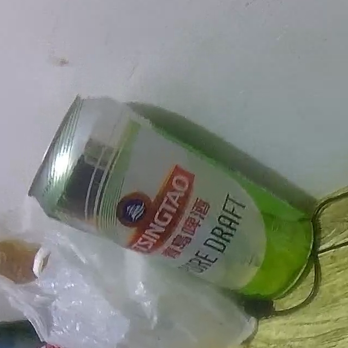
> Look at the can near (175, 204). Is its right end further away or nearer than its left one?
Further away
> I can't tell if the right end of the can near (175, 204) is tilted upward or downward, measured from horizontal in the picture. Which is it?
Down
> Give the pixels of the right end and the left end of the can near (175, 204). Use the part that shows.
(303, 271) and (50, 141)
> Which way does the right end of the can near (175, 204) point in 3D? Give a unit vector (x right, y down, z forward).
[0.84, 0.48, 0.26]
